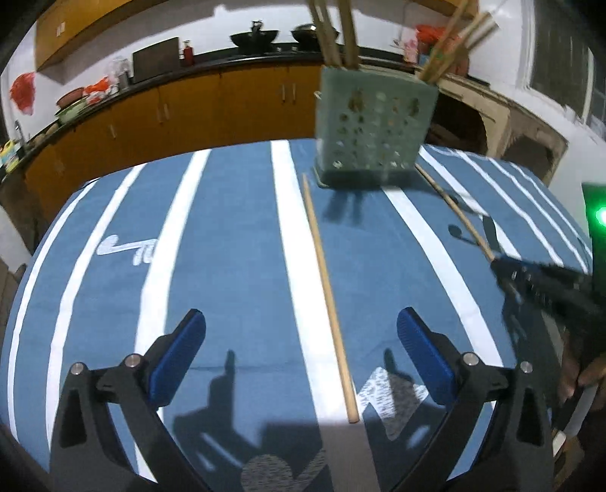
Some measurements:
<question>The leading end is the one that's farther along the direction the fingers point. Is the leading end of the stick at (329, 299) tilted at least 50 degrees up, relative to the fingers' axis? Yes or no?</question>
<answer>No.</answer>
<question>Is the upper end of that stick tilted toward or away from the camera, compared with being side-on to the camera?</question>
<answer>Away.</answer>
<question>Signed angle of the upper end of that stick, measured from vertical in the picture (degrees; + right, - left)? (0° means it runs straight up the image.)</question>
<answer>-12</answer>
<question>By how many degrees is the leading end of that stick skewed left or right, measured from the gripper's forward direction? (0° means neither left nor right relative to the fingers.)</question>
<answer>8 degrees left.</answer>
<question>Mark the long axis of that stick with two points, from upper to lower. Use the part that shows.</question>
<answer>(302, 174) and (353, 423)</answer>
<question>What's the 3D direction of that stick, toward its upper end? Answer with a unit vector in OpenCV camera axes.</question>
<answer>x=-0.12, y=-0.74, z=0.66</answer>
